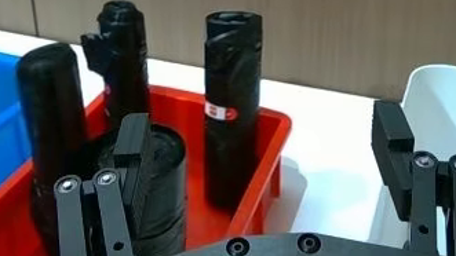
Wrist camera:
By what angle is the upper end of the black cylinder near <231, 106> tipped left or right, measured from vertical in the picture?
Right by 3°
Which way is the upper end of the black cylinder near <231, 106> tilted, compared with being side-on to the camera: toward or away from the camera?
Toward the camera
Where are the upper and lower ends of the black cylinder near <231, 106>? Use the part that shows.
<236, 12> and <227, 209>
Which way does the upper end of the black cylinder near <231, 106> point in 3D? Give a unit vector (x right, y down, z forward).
x=0.03, y=-0.88, z=-0.47
